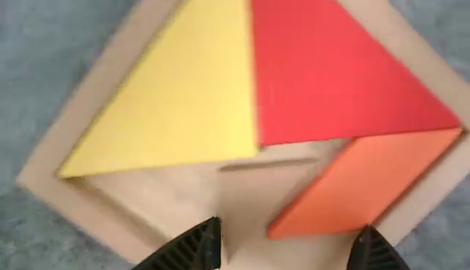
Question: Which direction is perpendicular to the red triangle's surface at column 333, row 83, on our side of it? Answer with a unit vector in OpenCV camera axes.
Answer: [-0.06, 0.08, -1.00]

